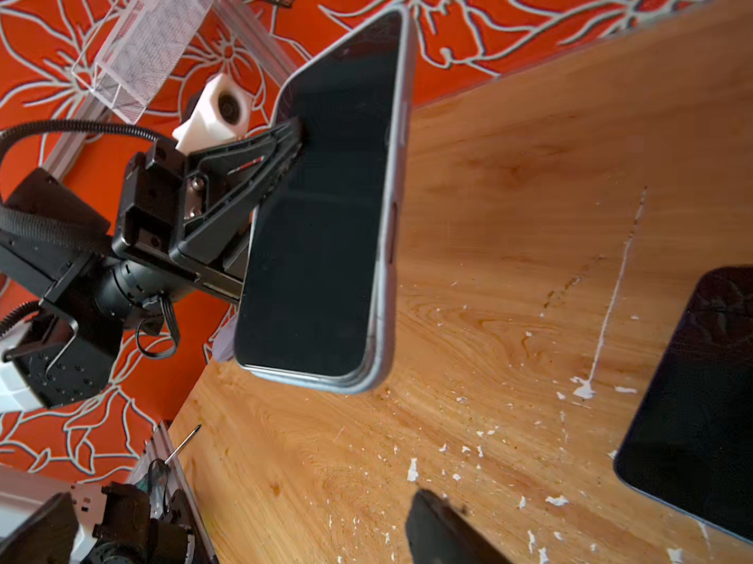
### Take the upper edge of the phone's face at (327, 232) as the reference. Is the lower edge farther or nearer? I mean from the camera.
Nearer

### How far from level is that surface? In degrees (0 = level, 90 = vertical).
17 degrees

